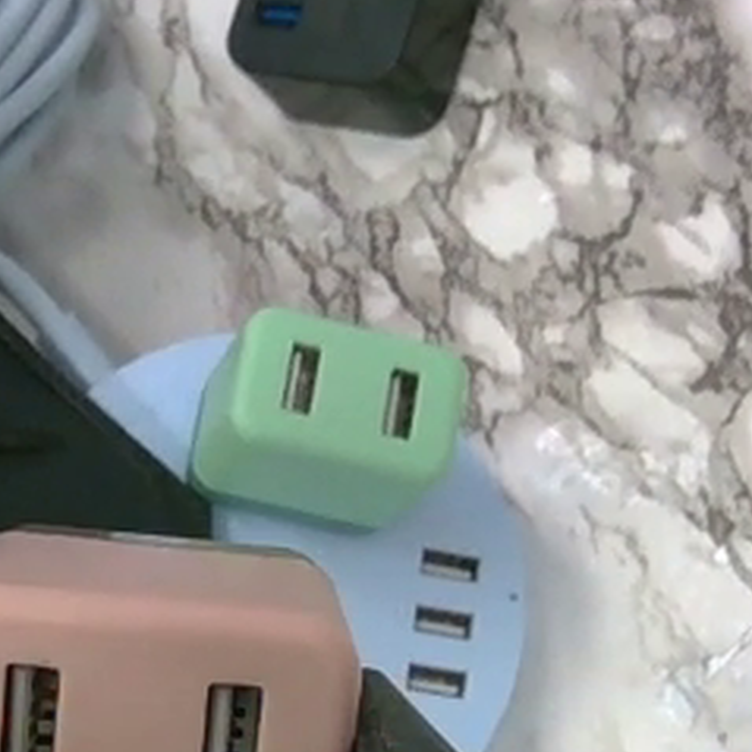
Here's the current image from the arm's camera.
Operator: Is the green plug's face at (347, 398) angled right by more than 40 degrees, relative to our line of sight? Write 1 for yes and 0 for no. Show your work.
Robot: Normal (right, down, forward): [0.30, -0.26, -0.92]
Result: 0
